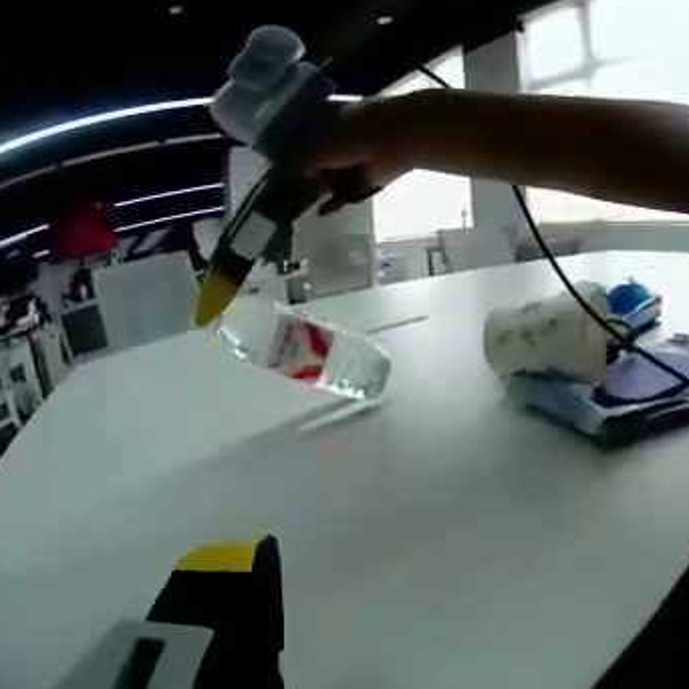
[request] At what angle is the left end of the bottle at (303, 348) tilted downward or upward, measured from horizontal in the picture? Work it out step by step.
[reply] Ends: left (220, 316); right (388, 378)
Result: 20° up.
